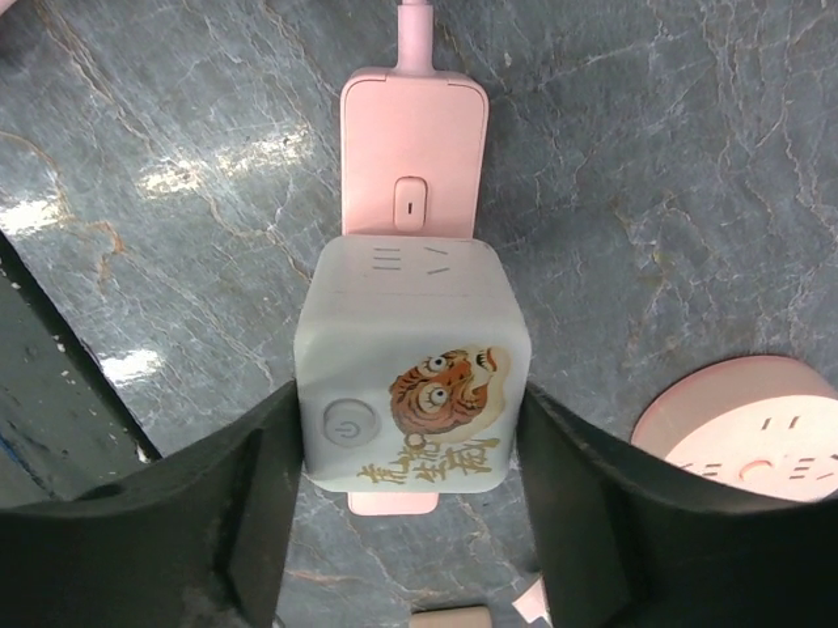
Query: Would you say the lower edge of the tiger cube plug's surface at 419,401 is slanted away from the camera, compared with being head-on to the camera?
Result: yes
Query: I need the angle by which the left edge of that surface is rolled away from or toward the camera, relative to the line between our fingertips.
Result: 1° toward the camera
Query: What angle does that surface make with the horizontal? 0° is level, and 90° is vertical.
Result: 7°
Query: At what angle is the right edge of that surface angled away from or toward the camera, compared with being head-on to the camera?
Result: 2° away from the camera
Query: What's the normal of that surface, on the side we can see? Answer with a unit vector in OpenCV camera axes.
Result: [0.03, 0.44, -0.90]
